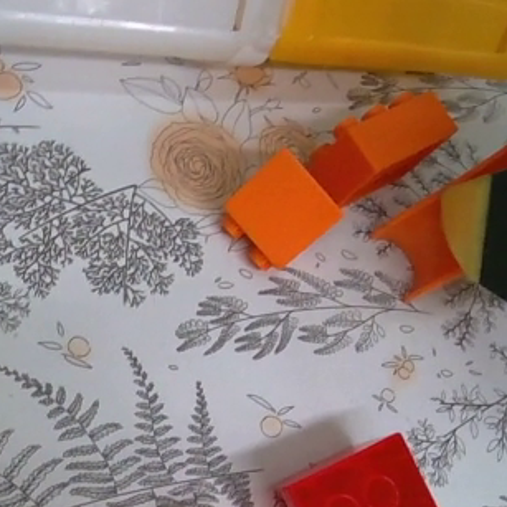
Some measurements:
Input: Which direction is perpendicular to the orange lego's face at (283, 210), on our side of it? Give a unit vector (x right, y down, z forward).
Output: (-0.16, 0.09, -0.98)
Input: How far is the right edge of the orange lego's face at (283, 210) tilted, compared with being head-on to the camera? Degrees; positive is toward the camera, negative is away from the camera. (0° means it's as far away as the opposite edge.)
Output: 7
